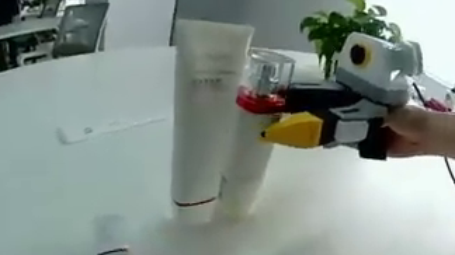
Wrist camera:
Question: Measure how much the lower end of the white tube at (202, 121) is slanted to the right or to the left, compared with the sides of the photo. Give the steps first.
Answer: Ends: lower (191, 222); upper (216, 21)
Result: 7° to the left.

